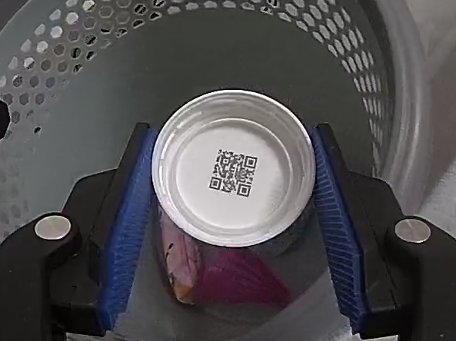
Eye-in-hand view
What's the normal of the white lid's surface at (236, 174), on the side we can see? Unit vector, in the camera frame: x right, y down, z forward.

(-0.01, -0.25, -0.97)

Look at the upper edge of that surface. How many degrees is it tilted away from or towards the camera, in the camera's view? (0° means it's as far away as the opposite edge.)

Away from the camera by 14°

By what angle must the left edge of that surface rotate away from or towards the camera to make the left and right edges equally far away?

0°

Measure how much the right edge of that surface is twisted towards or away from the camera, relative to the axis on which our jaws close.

0°

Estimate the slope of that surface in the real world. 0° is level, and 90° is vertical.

15°

